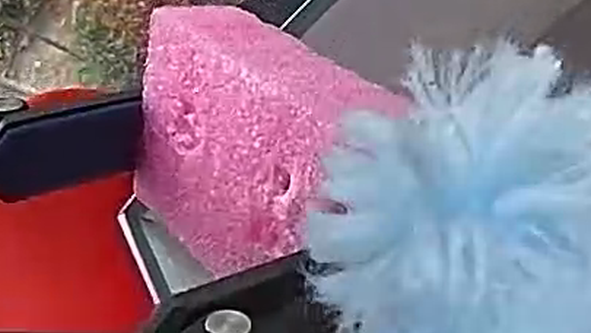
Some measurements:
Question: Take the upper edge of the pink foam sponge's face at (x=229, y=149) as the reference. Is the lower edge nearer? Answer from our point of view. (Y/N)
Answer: N

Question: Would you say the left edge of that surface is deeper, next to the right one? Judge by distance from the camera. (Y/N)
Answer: Y

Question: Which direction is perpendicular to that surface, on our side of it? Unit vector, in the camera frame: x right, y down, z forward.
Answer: x=-0.81, y=0.09, z=-0.58

